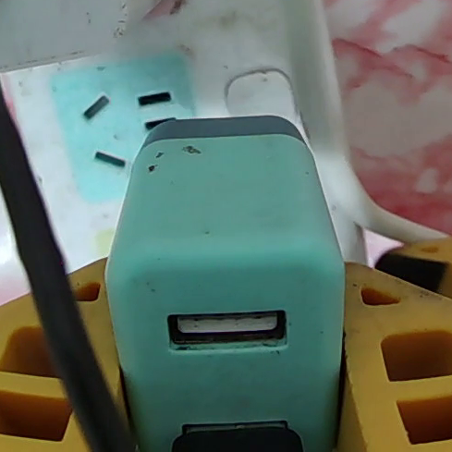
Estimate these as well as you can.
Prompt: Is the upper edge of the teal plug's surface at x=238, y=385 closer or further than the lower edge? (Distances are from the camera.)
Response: Closer.

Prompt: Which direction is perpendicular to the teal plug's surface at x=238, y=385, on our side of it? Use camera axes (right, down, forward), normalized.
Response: x=-0.01, y=0.45, z=-0.89

